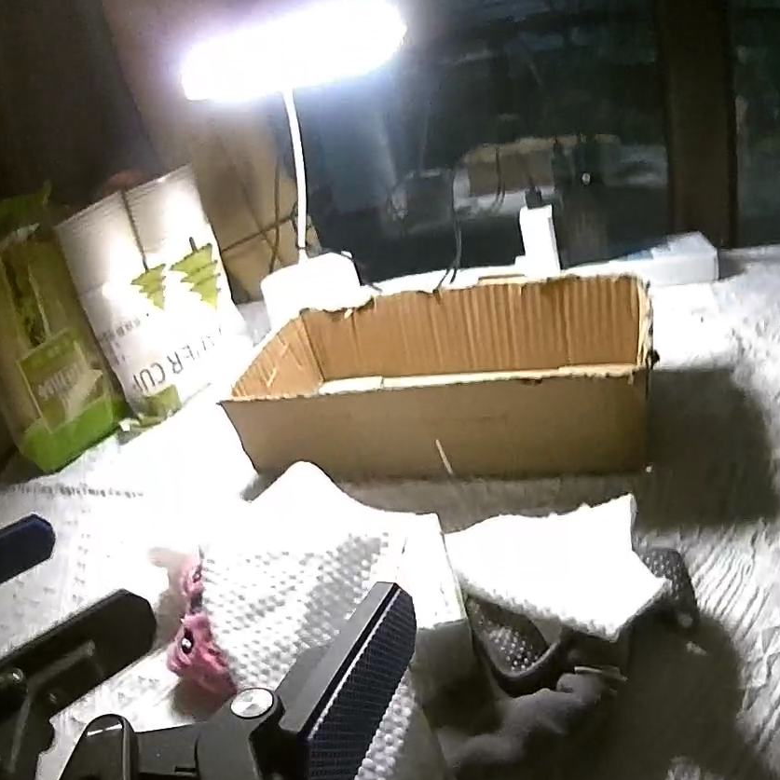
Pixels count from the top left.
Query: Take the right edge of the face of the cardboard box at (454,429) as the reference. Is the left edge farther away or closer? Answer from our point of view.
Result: Farther away.
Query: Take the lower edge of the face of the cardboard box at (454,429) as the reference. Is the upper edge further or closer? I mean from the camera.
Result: Closer.
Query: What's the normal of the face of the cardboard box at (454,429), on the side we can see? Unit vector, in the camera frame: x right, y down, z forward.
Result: (-0.31, 0.67, -0.68)
